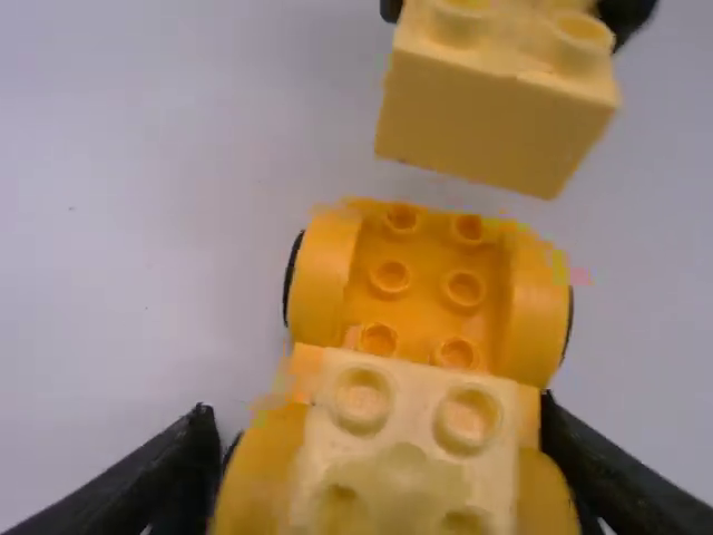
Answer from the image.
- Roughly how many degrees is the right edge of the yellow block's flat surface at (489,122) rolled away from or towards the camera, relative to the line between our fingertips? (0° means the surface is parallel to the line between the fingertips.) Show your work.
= Normal (right, down, forward): (-0.25, 0.76, -0.59)
Line between the fingertips: (1.00, -0.01, -0.03)
Result: 14 degrees towards
